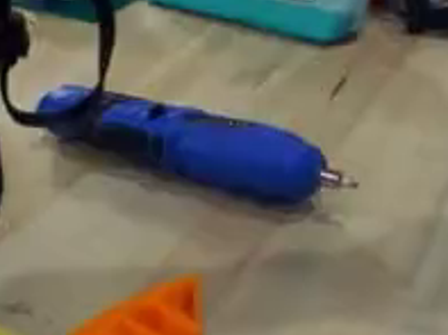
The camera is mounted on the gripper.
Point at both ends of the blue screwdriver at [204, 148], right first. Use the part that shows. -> [354, 189] and [52, 106]
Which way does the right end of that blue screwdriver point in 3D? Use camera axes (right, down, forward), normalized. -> [0.90, 0.25, -0.37]
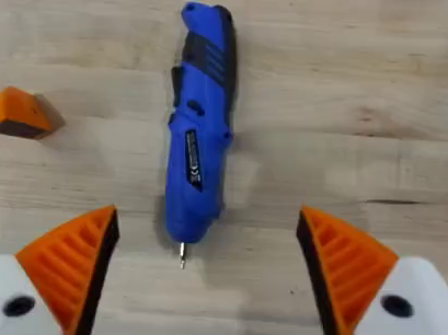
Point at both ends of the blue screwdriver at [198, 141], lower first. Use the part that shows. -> [186, 268] and [212, 4]
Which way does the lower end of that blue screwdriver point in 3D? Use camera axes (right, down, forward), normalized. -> [-0.10, 0.99, -0.05]
